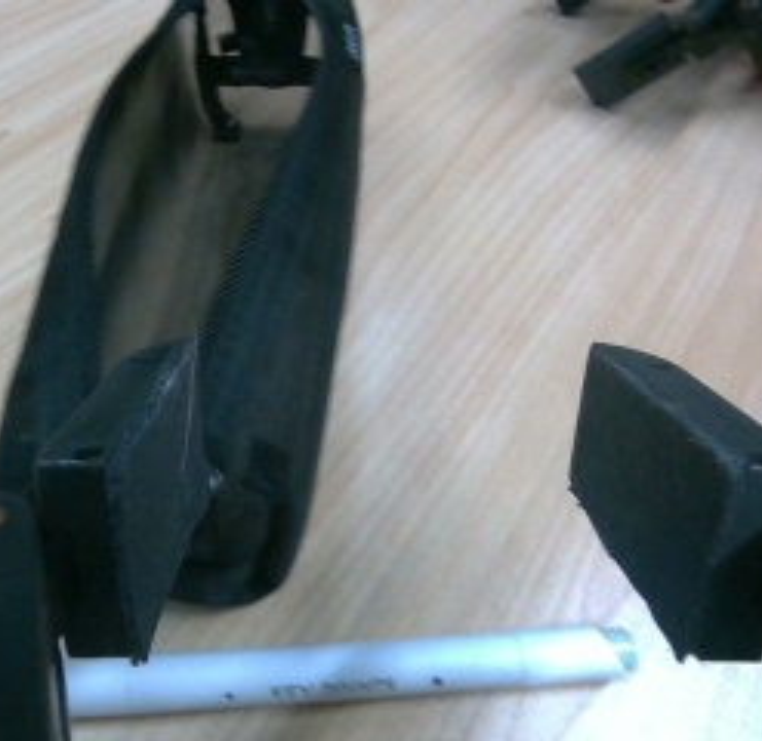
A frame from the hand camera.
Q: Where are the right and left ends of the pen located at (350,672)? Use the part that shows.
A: (637,650) and (63,692)
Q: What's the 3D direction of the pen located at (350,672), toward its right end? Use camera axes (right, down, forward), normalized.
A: [0.99, -0.06, 0.11]
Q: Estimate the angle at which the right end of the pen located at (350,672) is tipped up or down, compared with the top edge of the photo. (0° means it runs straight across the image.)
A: 4° up
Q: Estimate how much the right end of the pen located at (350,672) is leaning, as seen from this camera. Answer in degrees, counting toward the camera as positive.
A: -2
